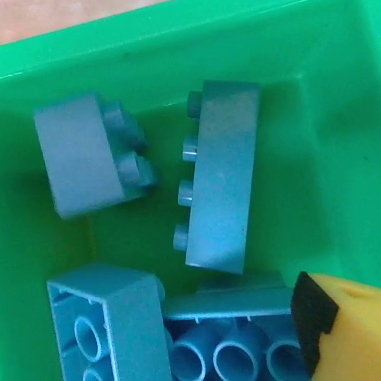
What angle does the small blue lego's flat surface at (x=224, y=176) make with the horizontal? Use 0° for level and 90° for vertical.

2°

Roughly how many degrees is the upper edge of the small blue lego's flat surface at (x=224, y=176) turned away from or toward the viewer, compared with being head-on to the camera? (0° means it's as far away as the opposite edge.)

2° away

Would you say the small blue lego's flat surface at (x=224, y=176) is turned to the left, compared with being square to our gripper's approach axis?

yes

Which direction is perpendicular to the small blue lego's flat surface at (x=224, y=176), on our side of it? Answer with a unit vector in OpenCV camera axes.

x=-0.11, y=-0.01, z=-0.99

